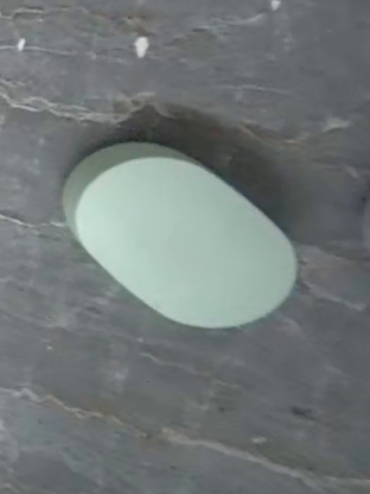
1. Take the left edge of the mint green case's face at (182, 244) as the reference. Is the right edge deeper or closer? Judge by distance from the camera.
Deeper.
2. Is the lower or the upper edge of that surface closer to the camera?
Upper.
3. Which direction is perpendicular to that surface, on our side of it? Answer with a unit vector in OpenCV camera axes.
x=0.26, y=0.35, z=-0.90
